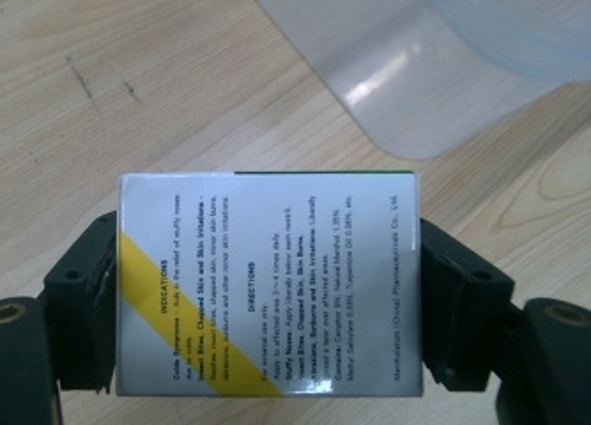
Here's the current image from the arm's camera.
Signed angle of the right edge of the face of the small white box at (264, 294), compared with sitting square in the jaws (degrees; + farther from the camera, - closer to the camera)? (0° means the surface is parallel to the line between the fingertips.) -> -2
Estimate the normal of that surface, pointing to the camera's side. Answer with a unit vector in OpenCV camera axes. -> [0.17, -0.09, -0.98]
